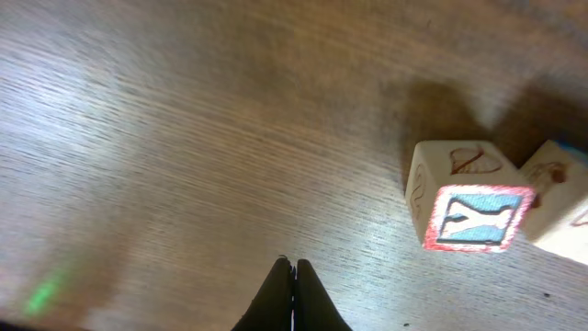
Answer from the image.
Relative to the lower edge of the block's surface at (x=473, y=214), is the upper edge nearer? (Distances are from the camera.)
yes

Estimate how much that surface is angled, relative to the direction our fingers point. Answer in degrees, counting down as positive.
4

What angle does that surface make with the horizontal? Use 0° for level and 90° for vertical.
3 degrees

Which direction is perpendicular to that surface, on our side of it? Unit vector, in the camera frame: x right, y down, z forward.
[-0.12, 0.48, -0.87]

